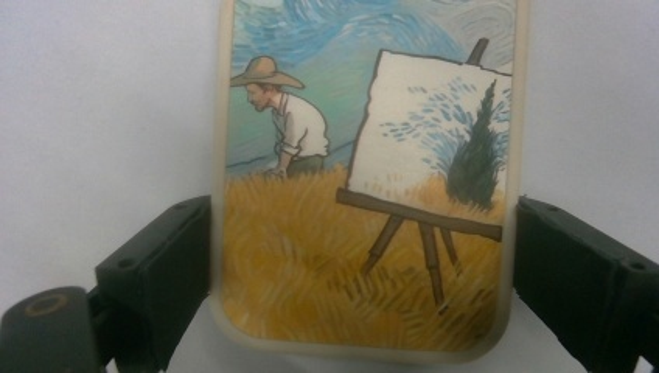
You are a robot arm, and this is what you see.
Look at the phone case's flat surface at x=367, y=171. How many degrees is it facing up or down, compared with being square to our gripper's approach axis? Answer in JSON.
{"direction": "up", "degrees": 16}
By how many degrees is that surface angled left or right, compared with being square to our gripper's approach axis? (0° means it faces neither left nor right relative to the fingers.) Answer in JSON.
{"direction": "left", "degrees": 1}
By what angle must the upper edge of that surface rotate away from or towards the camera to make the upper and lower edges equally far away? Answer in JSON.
{"turn": "none", "degrees": 0}
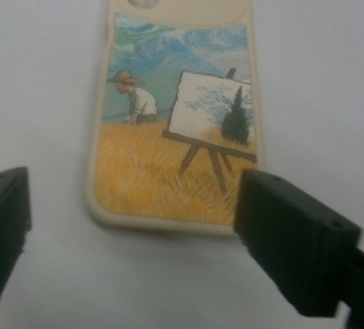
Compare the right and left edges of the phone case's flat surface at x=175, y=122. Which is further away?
The right edge.
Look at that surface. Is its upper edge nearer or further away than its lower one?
Further away.
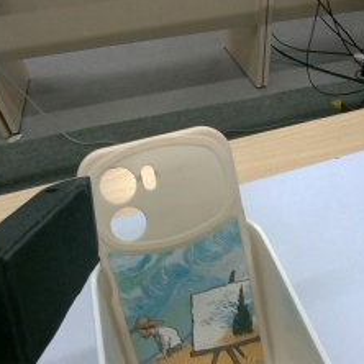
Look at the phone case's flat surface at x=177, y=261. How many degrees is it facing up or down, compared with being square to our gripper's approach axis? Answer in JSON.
{"direction": "up", "degrees": 8}
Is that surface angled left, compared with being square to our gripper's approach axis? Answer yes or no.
No.
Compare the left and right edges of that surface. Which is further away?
The right edge.
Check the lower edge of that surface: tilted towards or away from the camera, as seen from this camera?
Away.
